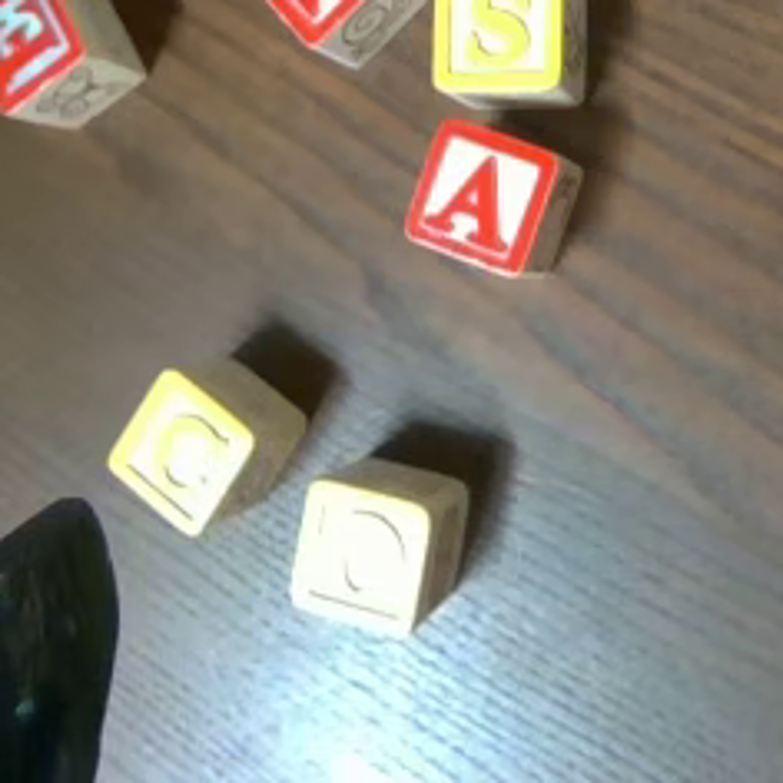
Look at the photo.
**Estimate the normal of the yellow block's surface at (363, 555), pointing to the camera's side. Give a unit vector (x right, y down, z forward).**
[-0.34, 0.08, -0.94]

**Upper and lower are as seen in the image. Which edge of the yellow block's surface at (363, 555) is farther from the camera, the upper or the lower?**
The lower edge.

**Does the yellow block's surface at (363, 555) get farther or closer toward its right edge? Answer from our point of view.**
Closer.

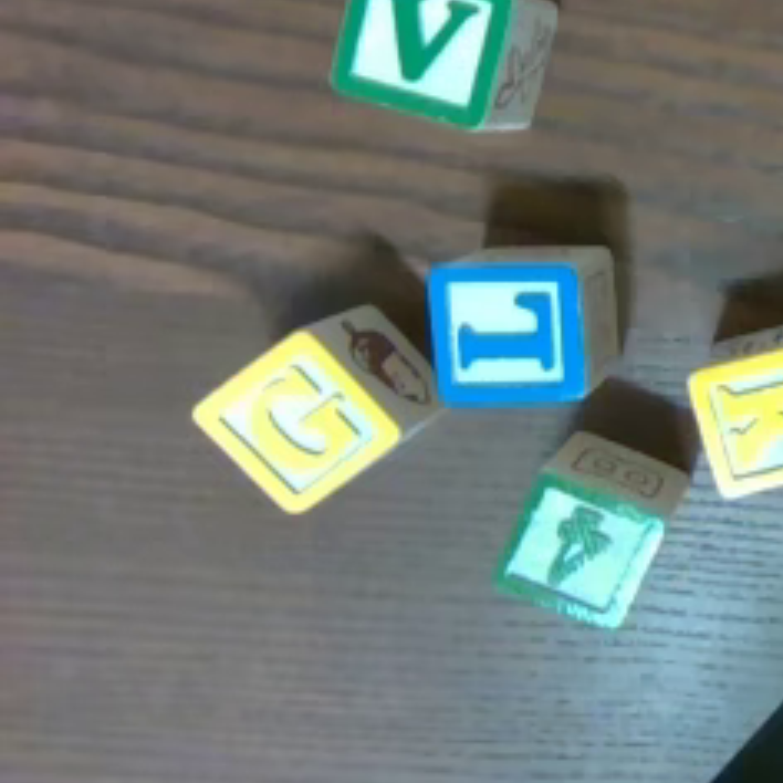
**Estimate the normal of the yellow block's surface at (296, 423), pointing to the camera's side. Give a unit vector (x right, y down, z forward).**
[-0.38, 0.25, -0.89]

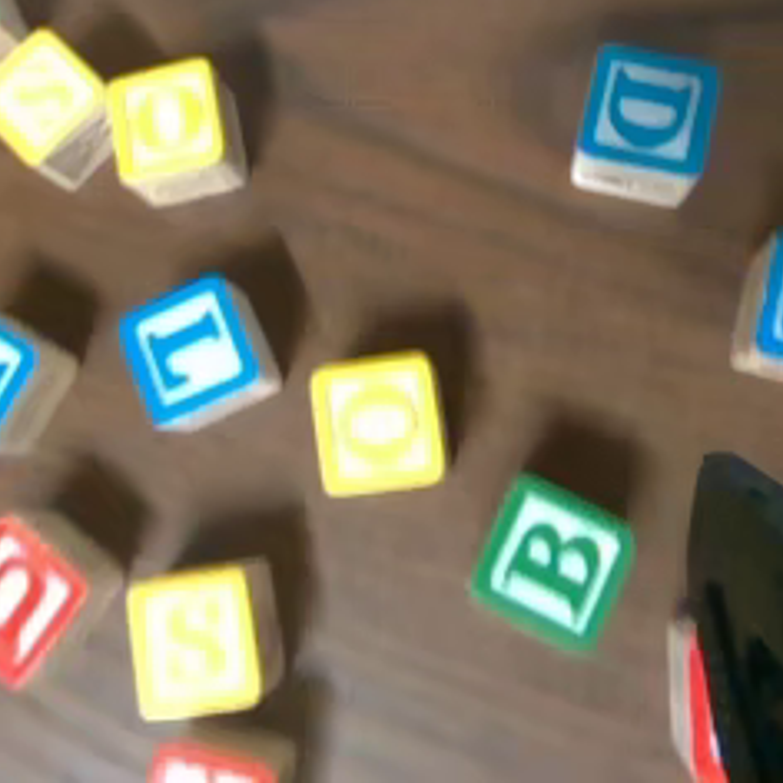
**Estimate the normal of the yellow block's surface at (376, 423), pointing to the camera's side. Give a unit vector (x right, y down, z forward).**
[-0.13, -0.03, -0.99]

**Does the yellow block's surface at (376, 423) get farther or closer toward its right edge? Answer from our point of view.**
Closer.

